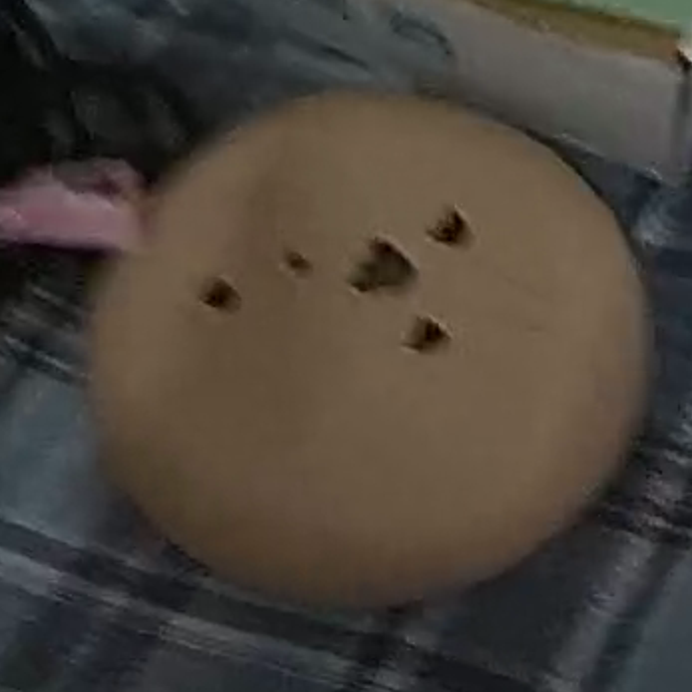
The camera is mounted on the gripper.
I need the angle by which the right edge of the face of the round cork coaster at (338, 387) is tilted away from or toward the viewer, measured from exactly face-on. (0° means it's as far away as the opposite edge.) 10° toward the viewer
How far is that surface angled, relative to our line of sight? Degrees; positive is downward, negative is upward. -16
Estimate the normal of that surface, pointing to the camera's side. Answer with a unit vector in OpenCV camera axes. x=-0.16, y=-0.31, z=-0.94
